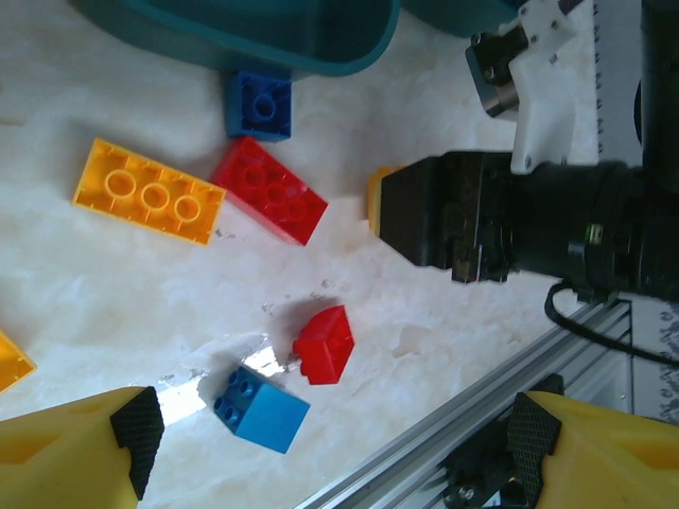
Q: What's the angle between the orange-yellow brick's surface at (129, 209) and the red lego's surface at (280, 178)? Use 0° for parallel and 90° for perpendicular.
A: 8 deg
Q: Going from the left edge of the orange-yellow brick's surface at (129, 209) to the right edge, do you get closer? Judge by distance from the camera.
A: no
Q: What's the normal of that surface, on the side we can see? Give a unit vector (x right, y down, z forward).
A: x=0.60, y=0.04, z=-0.80
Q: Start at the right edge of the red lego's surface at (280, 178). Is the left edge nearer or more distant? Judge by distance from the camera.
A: nearer
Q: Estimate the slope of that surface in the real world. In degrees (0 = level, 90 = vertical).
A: 6 deg
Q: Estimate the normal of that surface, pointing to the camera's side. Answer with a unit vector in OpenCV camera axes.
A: x=0.52, y=0.14, z=-0.84
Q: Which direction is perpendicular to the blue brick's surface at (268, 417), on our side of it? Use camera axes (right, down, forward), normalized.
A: x=0.58, y=0.06, z=-0.81
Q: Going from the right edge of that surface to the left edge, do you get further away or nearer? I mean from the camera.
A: nearer
